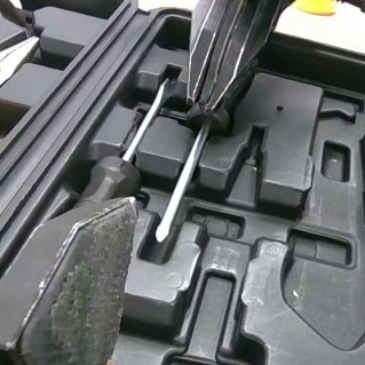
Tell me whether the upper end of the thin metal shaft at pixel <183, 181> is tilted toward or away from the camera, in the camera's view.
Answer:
away from the camera
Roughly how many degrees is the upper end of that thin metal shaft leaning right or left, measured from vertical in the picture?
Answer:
right by 22 degrees
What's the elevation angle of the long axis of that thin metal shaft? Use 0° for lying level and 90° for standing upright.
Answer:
3 degrees
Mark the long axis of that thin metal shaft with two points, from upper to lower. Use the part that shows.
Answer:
<208, 120> and <159, 242>
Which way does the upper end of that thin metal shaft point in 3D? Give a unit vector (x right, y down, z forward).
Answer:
x=0.29, y=-0.70, z=0.65
